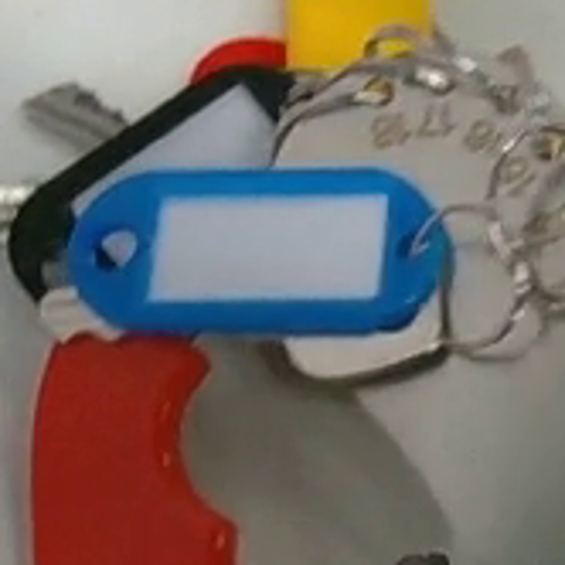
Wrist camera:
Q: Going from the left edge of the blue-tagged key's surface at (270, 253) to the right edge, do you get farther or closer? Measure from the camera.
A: closer
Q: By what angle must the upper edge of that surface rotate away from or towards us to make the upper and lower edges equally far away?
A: turn it 23 degrees towards us
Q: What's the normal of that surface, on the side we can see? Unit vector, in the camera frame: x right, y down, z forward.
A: [-0.32, -0.36, -0.88]
